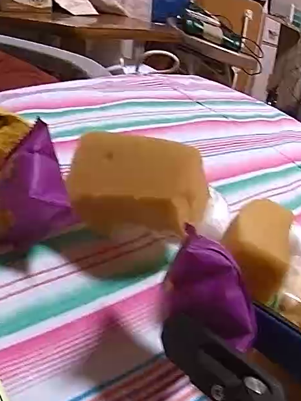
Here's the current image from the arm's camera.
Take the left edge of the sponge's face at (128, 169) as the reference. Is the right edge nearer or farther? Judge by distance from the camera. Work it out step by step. Normal (right, down, forward): x=-0.25, y=-0.58, z=-0.78
Result: nearer
